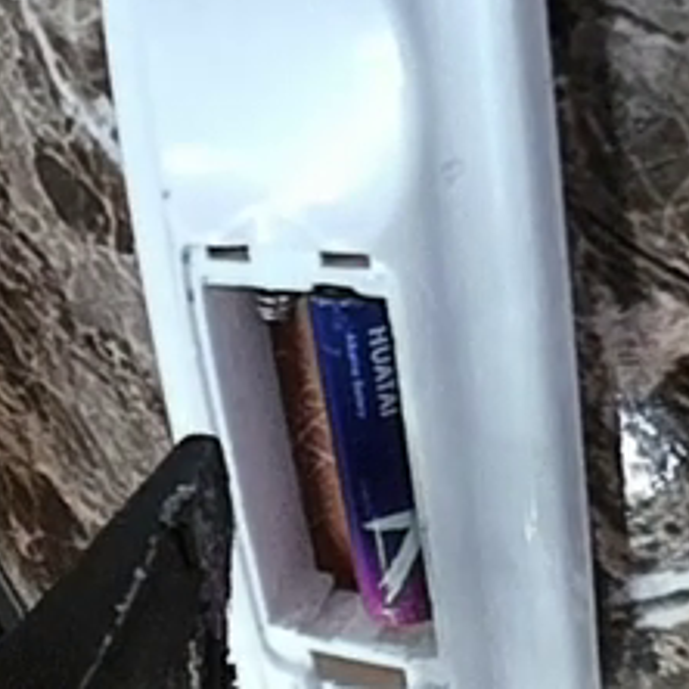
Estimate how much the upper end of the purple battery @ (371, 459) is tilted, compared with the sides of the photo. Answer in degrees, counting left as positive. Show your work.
Ends: upper (345, 292); lower (401, 625)
Result: 10

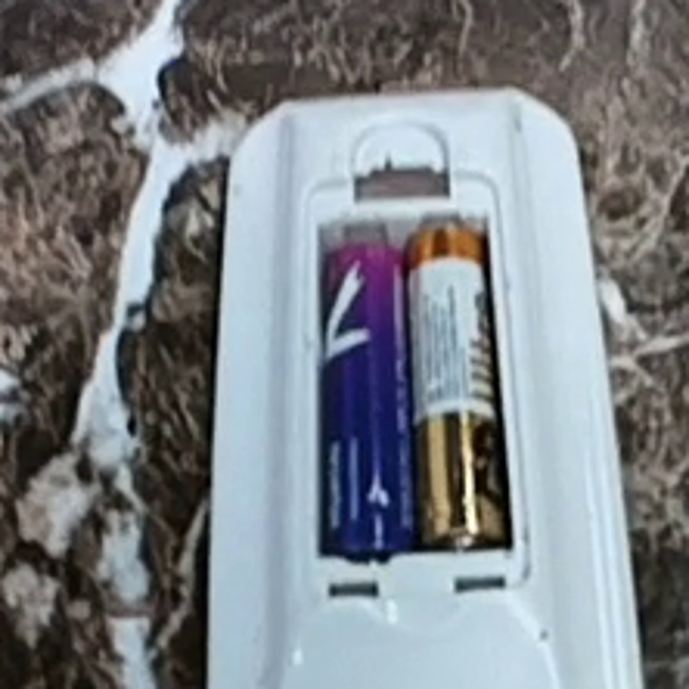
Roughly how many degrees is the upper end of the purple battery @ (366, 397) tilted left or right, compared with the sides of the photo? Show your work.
Ends: upper (359, 237); lower (374, 557)
Result: 3 degrees left

